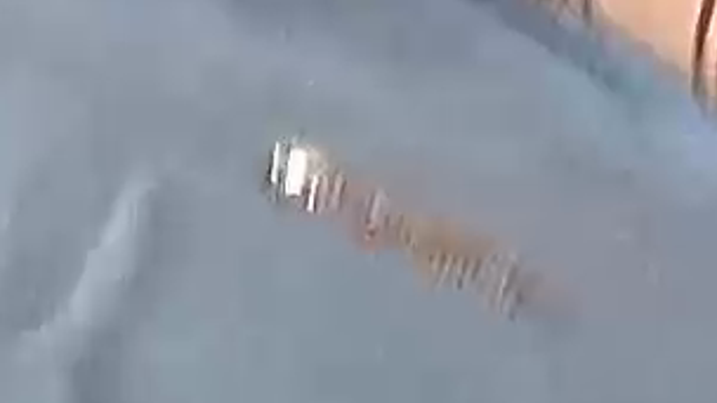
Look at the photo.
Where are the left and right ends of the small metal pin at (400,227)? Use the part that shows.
(267,162) and (531,296)
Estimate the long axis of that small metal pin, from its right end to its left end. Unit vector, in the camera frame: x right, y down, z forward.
(-0.86, -0.41, 0.32)
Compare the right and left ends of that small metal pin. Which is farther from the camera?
Left
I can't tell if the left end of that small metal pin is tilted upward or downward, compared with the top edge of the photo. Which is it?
Up
